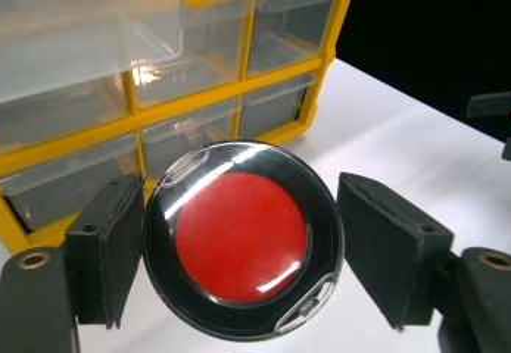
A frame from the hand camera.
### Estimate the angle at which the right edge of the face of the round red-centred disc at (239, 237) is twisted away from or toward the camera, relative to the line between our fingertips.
0 deg

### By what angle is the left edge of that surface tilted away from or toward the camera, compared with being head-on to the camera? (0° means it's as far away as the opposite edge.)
6 deg toward

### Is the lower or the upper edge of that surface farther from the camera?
upper

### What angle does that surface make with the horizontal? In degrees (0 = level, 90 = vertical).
25 deg

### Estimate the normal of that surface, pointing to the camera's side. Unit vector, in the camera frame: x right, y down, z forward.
[0.14, -0.32, -0.93]

